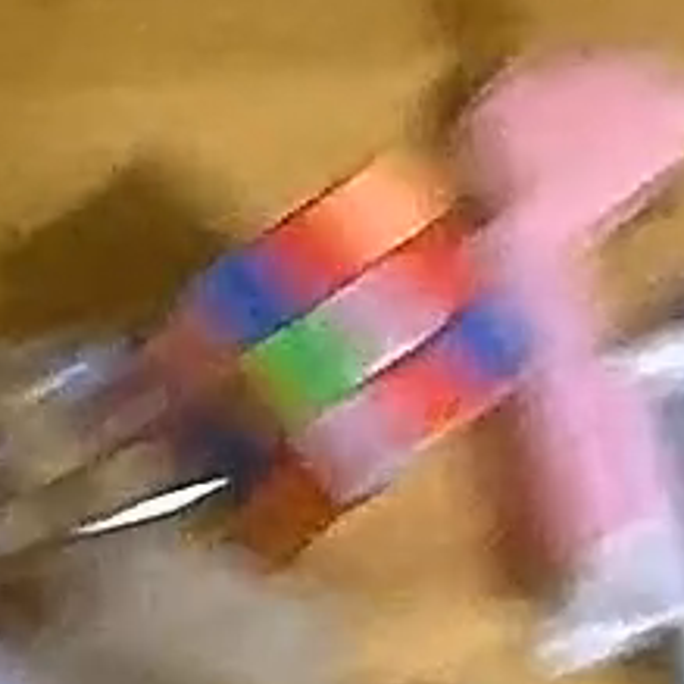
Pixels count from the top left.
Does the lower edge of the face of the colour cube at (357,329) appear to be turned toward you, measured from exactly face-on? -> yes
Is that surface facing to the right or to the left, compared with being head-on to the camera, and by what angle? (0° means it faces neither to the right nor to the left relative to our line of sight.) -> to the right by 24 deg
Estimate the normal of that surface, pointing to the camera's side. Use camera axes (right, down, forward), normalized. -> (0.36, -0.38, -0.85)
